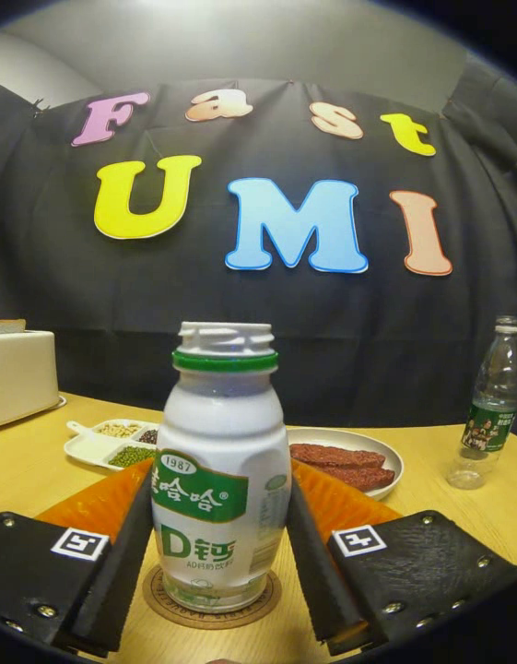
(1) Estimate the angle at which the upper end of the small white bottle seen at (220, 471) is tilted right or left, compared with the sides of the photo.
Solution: right by 4°
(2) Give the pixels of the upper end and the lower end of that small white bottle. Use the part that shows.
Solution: (229, 322) and (209, 612)
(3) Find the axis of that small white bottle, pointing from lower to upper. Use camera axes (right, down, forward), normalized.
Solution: [0.04, -0.99, 0.11]
